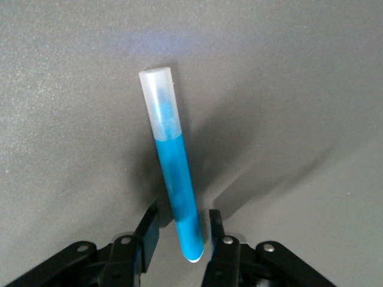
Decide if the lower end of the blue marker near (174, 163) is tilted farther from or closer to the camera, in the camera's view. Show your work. Ends: lower (196, 261); upper (153, 69)
Axis, upper to lower (right, down, forward): x=0.16, y=0.90, z=0.40
Result: farther from the camera
